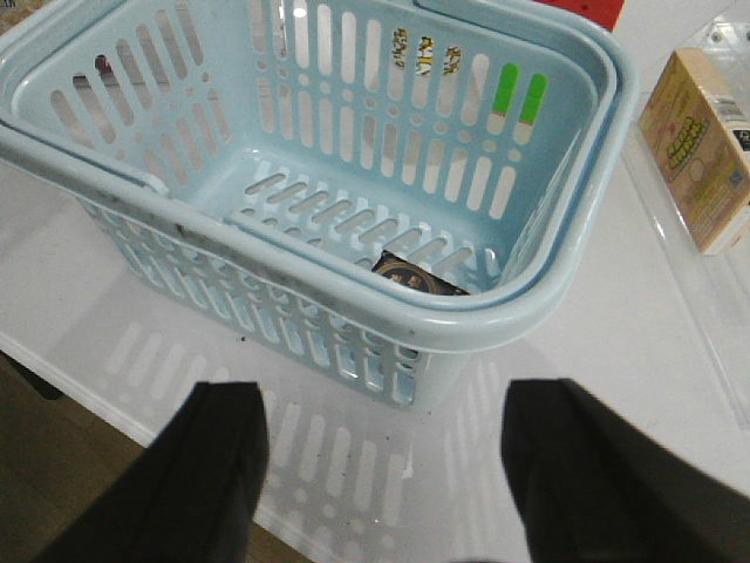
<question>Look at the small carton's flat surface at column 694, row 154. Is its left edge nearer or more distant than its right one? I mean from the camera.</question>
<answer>More distant.</answer>
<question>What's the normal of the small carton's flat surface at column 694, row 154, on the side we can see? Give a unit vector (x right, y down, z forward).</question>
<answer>[-1.00, 0.05, -0.08]</answer>
